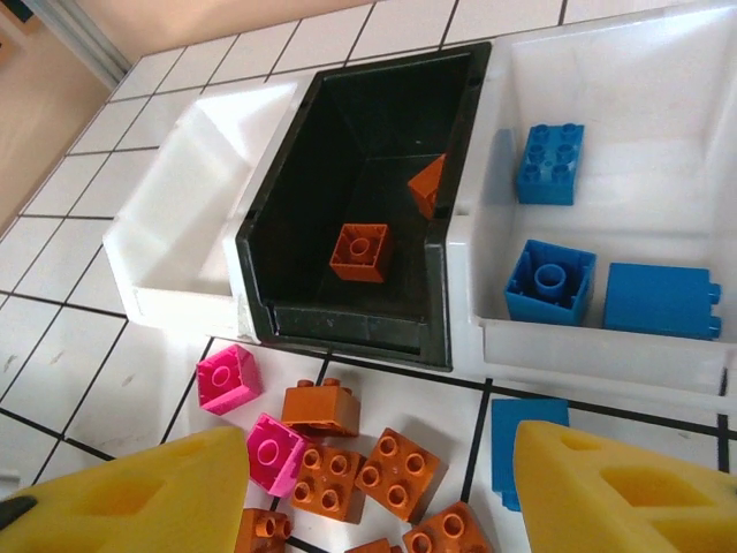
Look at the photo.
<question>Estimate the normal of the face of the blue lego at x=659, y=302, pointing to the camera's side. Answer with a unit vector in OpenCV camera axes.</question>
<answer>(-0.33, -0.52, -0.79)</answer>
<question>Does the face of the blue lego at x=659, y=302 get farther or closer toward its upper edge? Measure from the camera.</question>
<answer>farther</answer>
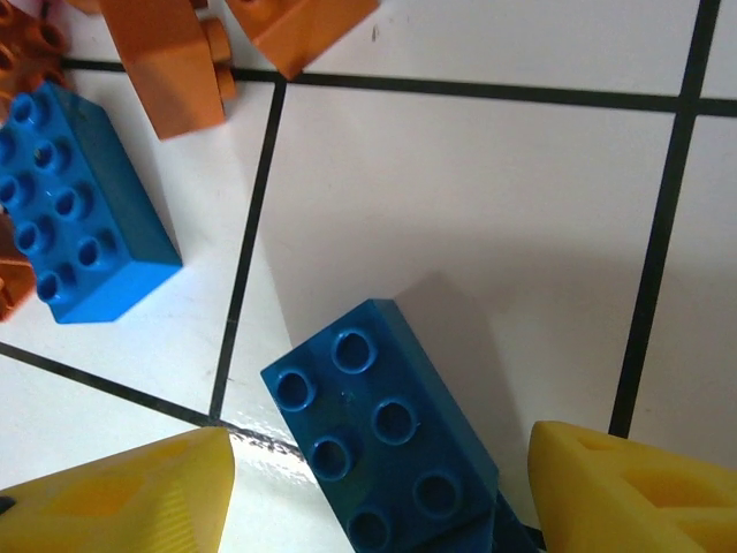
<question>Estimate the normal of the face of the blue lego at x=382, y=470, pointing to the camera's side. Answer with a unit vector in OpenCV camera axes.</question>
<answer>(-0.32, -0.09, -0.94)</answer>
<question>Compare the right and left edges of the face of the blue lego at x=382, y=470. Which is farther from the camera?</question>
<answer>left</answer>
